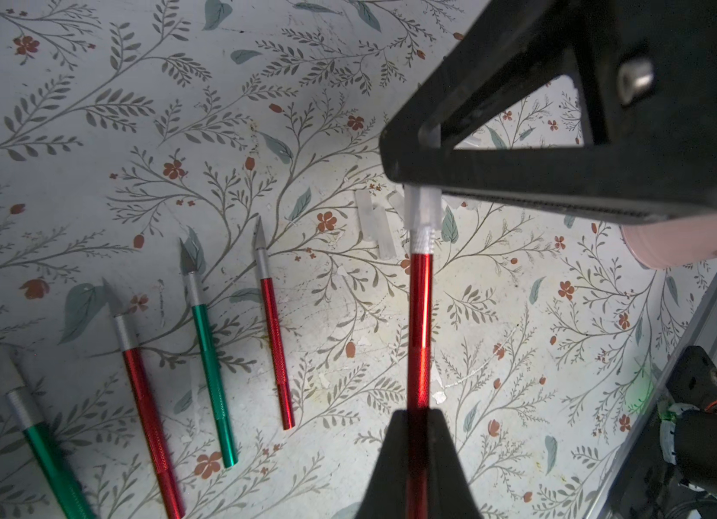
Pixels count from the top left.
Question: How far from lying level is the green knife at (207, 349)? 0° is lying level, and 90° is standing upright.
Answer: 2°.

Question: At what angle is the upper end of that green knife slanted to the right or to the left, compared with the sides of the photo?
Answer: 12° left.

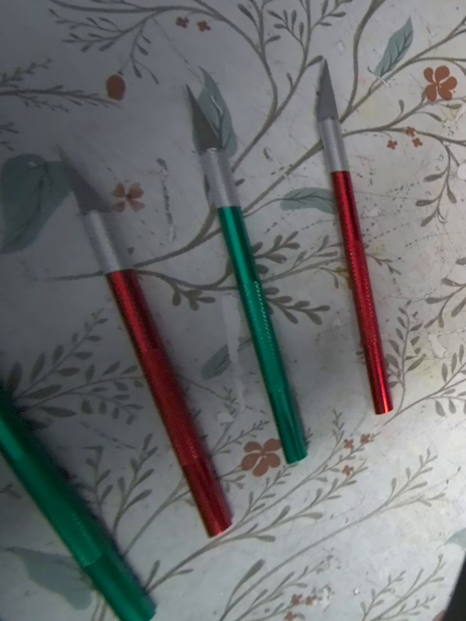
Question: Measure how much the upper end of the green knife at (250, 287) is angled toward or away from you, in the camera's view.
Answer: 8° away.

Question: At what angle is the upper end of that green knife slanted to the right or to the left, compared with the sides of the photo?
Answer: 16° left.

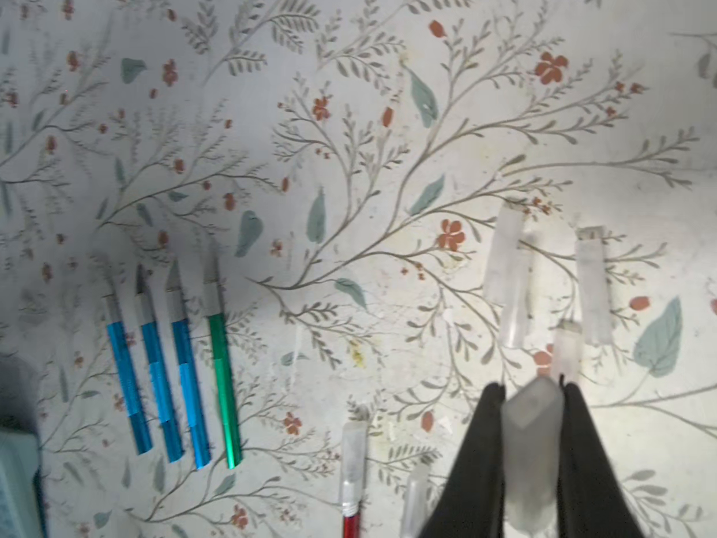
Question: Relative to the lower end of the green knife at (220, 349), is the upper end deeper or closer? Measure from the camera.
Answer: Closer.

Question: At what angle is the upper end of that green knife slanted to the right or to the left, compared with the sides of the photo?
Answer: 7° left.

